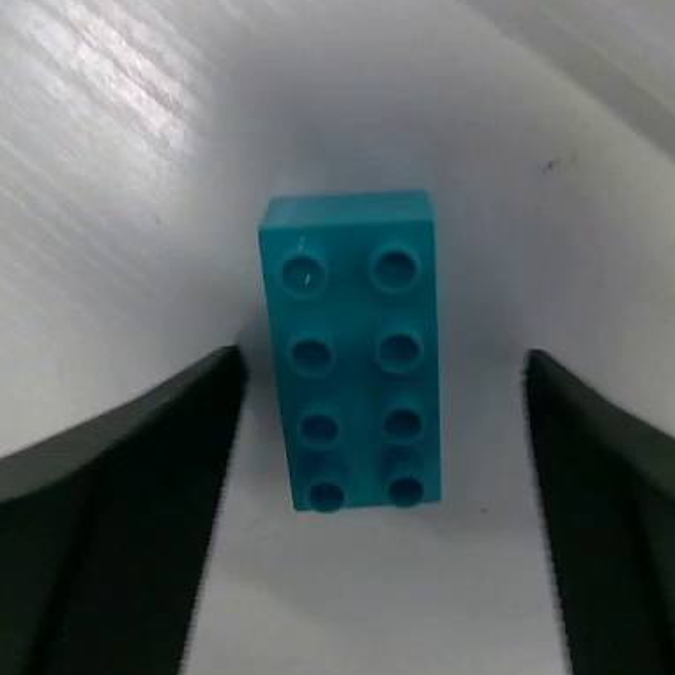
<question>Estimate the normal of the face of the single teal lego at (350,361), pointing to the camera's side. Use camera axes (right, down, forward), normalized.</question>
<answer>(-0.05, 0.45, -0.89)</answer>
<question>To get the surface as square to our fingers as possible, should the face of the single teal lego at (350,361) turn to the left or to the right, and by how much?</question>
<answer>turn it left by 4°</answer>
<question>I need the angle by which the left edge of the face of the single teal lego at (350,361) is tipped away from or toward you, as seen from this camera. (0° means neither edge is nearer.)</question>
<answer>away by 2°</answer>
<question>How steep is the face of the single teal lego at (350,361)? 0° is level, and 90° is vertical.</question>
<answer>1°</answer>
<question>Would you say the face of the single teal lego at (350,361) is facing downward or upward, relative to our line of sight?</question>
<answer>down</answer>
